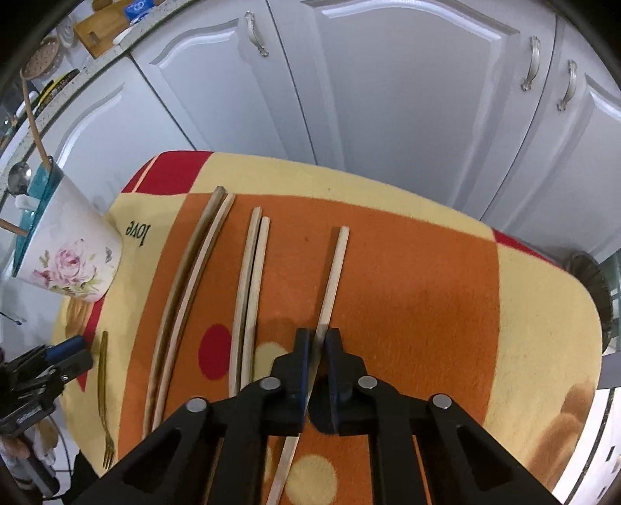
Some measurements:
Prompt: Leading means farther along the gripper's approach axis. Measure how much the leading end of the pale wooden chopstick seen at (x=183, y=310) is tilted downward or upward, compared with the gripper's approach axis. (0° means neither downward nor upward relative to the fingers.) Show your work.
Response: Ends: upper (x=232, y=193); lower (x=156, y=431)
Axis, lower to upper (right, down, forward): (0.26, -0.89, 0.39)
Fingers: (0.01, -0.16, 0.99)
Result: Upward by 57 degrees

